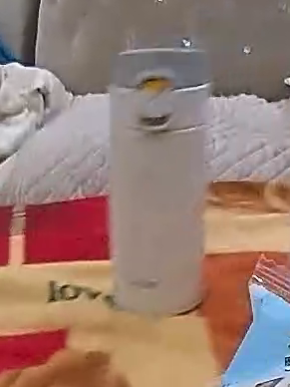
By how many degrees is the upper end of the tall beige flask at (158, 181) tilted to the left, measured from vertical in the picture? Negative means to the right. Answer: 0
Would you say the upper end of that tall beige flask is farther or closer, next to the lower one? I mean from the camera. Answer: Closer.
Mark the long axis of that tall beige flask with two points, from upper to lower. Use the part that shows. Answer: (161, 46) and (162, 316)
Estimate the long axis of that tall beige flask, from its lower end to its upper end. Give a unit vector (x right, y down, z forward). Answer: (-0.04, -0.93, -0.37)
